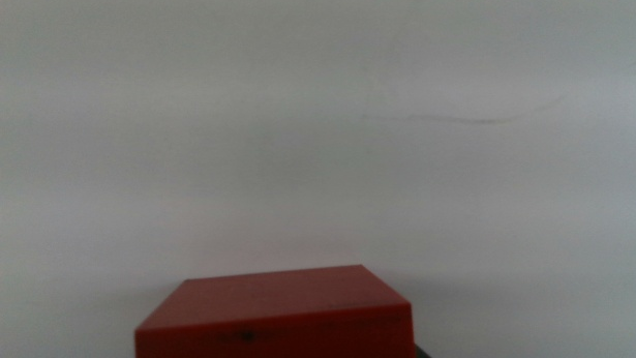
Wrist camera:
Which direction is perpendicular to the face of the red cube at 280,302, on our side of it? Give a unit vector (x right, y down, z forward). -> (-0.05, -1.00, -0.04)
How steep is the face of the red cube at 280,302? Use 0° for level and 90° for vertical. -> 86 degrees
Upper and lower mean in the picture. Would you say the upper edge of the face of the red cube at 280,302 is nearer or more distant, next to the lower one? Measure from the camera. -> more distant
